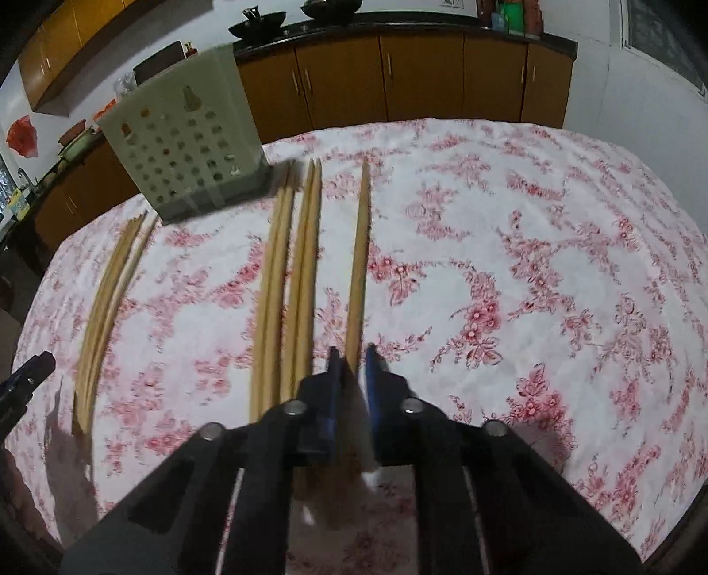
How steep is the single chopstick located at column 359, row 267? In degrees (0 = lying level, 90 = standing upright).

0 deg.

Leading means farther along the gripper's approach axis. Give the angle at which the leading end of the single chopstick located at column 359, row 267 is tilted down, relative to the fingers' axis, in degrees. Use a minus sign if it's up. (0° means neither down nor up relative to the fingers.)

-41

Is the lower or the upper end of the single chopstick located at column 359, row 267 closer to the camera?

The lower end.

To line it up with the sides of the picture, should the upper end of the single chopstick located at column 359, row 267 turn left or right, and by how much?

Turn it left by 5 deg.

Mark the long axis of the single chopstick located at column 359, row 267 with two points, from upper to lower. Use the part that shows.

column 368, row 159 and column 350, row 375

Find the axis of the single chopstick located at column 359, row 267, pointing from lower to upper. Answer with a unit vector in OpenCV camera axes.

x=0.08, y=-0.82, z=0.57

